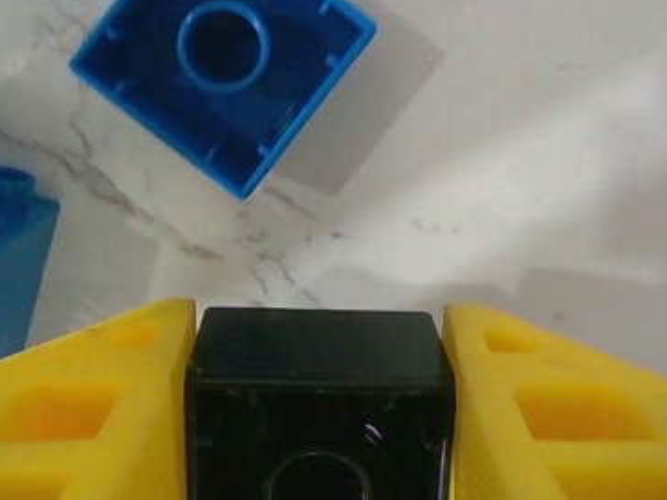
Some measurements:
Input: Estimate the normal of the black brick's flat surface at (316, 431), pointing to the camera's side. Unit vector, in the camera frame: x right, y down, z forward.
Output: x=0.09, y=0.32, z=-0.94
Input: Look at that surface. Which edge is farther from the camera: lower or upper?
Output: lower
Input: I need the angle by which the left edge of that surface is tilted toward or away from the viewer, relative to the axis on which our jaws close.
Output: toward by 4 degrees
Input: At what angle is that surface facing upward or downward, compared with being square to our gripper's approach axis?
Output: up by 20 degrees
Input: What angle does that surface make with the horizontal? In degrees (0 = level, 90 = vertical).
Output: 3 degrees
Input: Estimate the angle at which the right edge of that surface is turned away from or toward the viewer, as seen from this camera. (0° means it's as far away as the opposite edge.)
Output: away by 4 degrees
